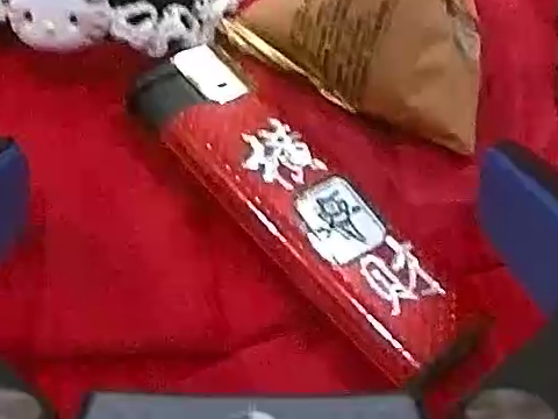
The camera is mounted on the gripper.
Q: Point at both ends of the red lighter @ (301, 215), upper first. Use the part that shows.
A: (163, 57) and (443, 367)
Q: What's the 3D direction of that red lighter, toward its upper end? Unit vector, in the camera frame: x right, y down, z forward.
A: [-0.63, -0.72, 0.30]
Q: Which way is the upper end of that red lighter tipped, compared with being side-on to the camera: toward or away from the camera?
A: away
